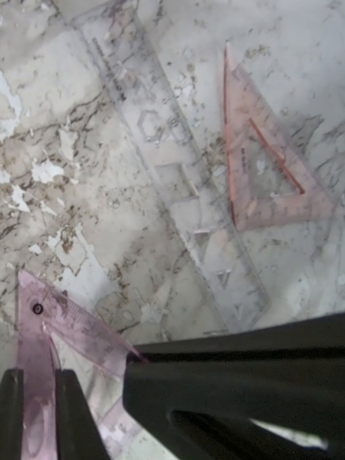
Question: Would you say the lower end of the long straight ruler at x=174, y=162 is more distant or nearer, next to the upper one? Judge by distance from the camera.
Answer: More distant.

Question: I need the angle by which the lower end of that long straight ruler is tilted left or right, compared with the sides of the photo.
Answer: 27 degrees right.

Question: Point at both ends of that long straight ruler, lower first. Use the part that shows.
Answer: x=256, y=327 and x=92, y=0

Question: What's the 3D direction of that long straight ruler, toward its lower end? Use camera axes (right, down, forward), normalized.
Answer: [0.41, 0.82, 0.39]

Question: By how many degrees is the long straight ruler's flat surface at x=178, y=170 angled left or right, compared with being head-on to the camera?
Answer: 45 degrees right.

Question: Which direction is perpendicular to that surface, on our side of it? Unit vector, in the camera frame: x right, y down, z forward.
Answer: [0.69, 0.00, -0.73]

